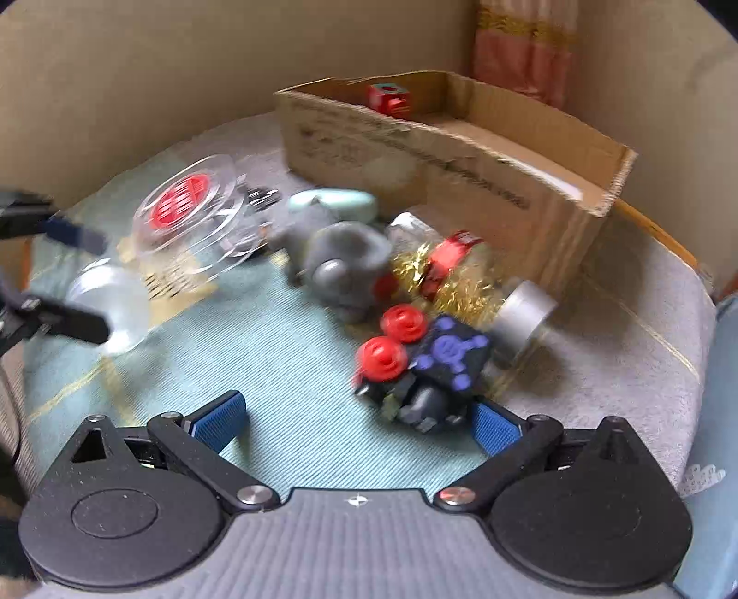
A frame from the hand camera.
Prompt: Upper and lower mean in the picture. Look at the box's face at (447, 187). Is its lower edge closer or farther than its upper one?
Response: farther

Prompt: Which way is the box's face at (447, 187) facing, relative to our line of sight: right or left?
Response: left

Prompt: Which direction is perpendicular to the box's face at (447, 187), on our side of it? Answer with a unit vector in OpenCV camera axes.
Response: (-0.69, 0.51, -0.51)

